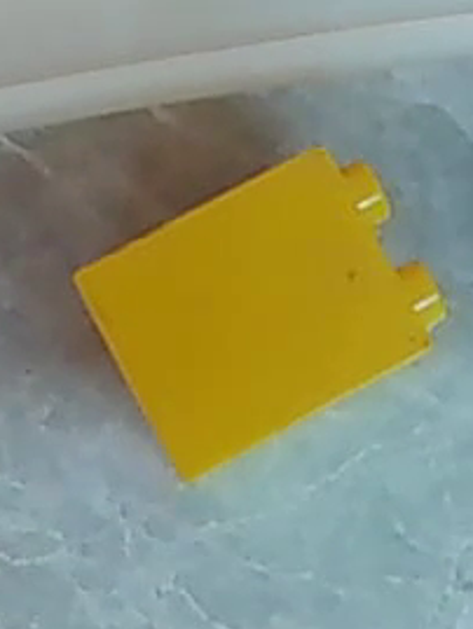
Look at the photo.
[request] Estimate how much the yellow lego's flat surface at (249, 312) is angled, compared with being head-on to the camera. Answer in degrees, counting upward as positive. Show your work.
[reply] Normal (right, down, forward): x=0.00, y=-0.10, z=-0.99
Result: 6
